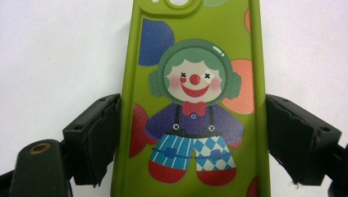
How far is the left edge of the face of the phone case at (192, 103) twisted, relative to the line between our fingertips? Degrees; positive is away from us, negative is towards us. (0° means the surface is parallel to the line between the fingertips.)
2

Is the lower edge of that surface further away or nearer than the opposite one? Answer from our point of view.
Nearer.

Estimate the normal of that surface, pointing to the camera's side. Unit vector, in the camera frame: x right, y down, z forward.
x=-0.03, y=-0.22, z=-0.97

